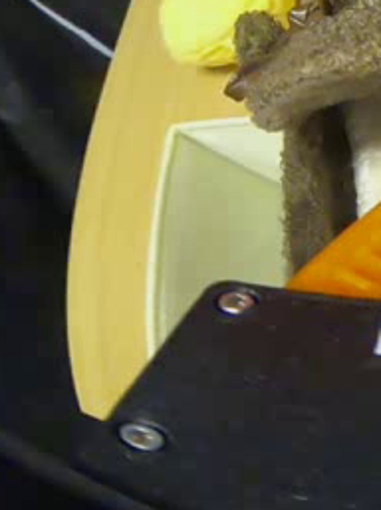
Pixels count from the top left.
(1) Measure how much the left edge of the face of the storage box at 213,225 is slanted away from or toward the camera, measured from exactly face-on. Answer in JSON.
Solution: {"direction": "toward", "degrees": 39}
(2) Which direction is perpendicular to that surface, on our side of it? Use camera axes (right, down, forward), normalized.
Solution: [0.60, 0.03, -0.80]
